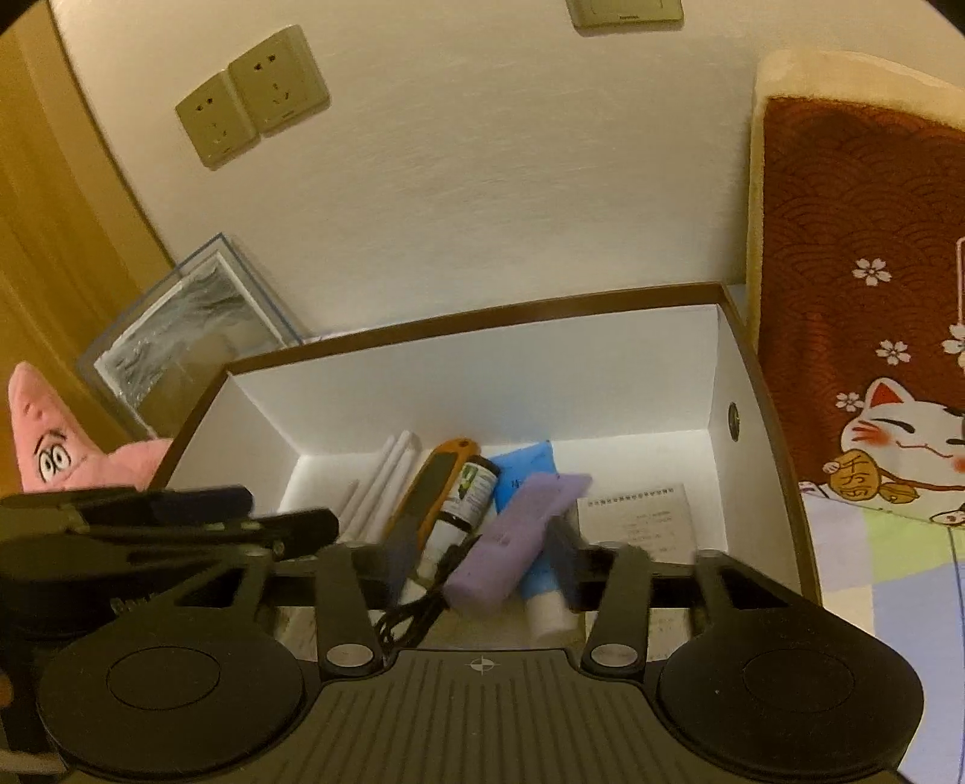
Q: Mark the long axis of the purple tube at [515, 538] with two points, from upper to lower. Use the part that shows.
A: [567, 460] and [460, 614]
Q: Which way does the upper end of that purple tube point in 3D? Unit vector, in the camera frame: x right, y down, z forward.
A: [0.54, -0.55, 0.64]
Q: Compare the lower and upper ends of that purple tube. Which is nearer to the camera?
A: Lower
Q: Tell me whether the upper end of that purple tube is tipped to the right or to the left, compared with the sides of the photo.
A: Right
